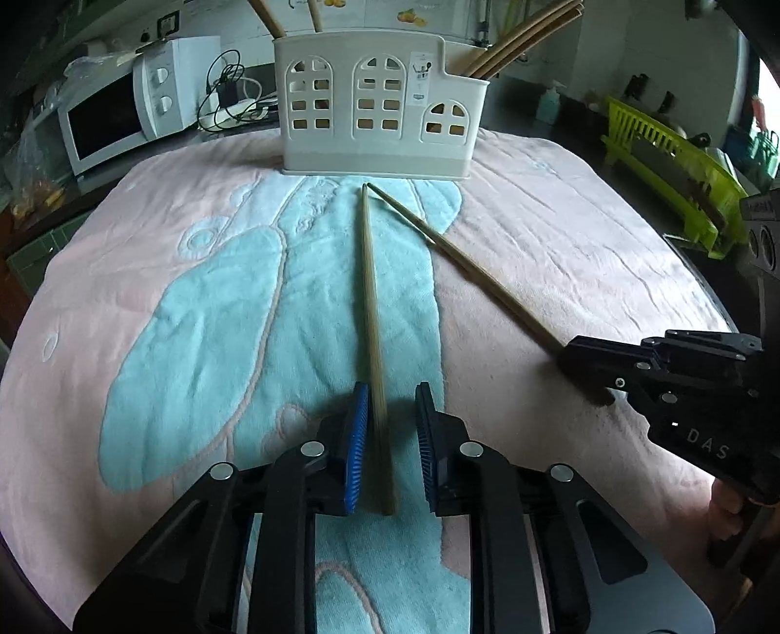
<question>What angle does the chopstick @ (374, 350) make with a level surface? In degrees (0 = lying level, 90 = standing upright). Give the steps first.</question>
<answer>Ends: lower (389, 515); upper (363, 184)
Axis, upper to lower (right, down, forward): (0.09, 0.79, -0.60)
Up: (0.06, -0.62, -0.78)
Result: 1 degree.</answer>
